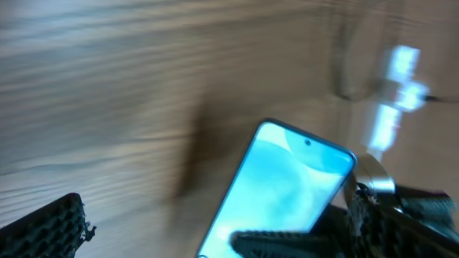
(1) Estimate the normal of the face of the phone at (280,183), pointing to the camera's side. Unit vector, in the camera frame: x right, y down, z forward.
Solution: x=-0.12, y=0.39, z=-0.91
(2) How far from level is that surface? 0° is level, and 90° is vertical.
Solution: 46 deg
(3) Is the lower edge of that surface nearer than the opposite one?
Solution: No
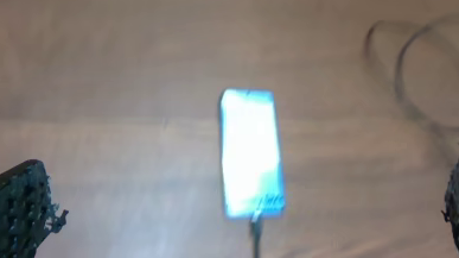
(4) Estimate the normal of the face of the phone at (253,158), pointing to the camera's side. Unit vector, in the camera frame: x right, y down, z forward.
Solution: x=0.28, y=-0.26, z=-0.92
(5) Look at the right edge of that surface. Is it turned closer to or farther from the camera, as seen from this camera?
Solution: Farther
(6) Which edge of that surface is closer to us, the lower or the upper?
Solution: The lower edge
